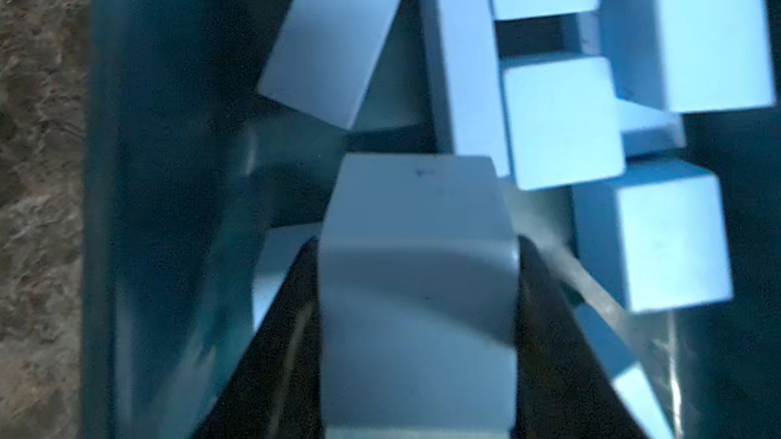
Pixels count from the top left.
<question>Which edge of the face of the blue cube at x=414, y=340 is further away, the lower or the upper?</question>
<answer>the lower edge</answer>
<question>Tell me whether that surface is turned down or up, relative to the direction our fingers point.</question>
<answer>up</answer>
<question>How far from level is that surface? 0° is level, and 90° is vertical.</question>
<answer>12 degrees</answer>
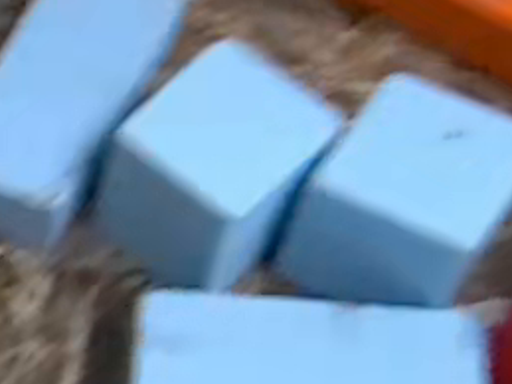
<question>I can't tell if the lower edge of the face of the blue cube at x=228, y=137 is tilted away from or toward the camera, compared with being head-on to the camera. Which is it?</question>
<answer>toward the camera</answer>
